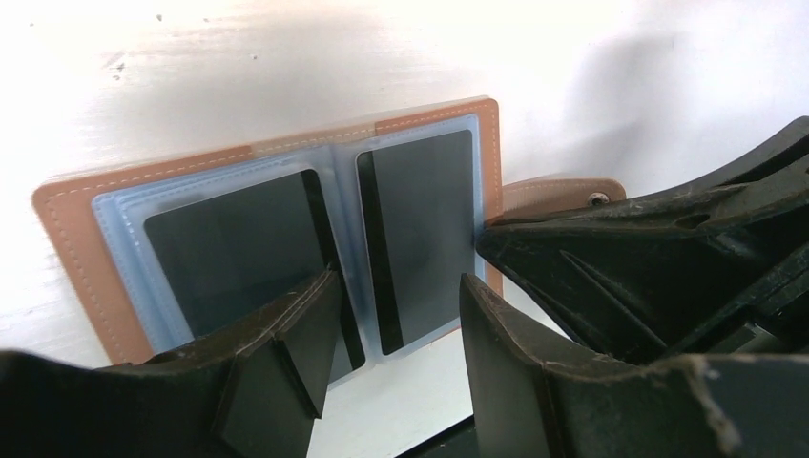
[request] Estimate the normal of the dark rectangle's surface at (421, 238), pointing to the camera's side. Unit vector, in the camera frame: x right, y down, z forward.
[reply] [0.46, 0.29, -0.84]
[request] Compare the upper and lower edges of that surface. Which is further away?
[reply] lower
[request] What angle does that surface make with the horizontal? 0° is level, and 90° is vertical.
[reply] 1 deg
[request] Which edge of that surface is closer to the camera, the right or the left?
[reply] left
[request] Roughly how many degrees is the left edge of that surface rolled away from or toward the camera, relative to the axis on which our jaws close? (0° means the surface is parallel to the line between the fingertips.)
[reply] toward by 29 deg
